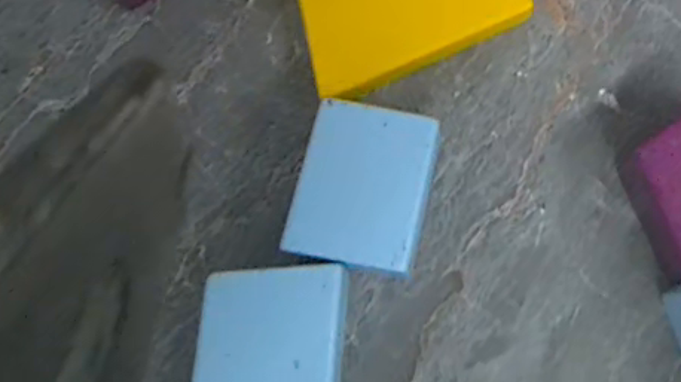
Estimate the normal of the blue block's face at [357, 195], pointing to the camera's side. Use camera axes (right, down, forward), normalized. x=-0.07, y=-0.10, z=-0.99
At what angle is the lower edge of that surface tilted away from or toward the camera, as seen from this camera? toward by 6°
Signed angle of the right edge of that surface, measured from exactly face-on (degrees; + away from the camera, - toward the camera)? -3
